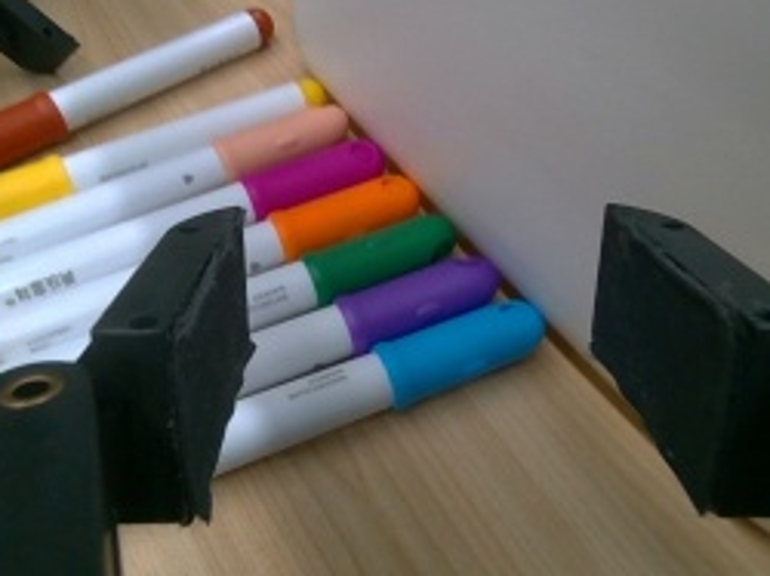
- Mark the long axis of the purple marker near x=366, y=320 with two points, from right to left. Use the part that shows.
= x=496, y=269 and x=233, y=371
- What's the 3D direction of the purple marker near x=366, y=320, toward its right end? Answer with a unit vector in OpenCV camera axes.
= (0.90, -0.34, 0.26)
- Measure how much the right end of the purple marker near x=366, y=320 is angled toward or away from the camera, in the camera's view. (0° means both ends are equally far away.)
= away by 13 degrees
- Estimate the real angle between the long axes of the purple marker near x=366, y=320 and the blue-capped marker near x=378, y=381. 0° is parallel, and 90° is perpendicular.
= 2 degrees
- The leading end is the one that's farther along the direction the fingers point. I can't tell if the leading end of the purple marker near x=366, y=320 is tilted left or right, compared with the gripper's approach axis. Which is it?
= right
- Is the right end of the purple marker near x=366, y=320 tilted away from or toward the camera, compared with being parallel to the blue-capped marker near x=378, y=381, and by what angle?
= toward by 1 degree
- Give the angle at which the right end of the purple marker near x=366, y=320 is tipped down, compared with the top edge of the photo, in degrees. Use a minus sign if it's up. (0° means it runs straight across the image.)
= -21
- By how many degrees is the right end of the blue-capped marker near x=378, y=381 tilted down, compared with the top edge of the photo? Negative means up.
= -21
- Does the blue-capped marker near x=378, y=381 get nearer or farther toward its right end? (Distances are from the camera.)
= farther
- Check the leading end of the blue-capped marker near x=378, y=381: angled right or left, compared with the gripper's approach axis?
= right
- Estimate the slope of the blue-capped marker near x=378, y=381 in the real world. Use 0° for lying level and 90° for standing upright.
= 0 degrees
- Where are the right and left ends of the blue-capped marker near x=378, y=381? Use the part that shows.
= x=542, y=319 and x=208, y=444
